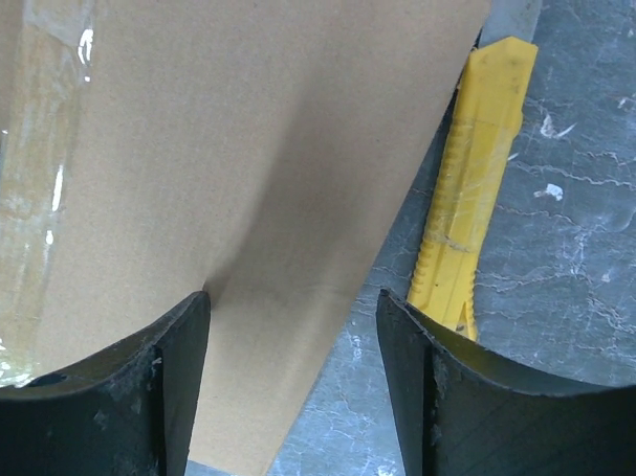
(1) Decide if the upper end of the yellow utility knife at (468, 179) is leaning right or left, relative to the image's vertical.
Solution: Right
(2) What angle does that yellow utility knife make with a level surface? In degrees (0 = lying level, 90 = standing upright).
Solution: 1 degree
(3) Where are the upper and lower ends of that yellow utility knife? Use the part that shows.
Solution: (512, 0) and (431, 329)
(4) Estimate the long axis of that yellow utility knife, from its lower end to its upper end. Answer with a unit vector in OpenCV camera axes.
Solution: (0.12, -0.95, -0.30)
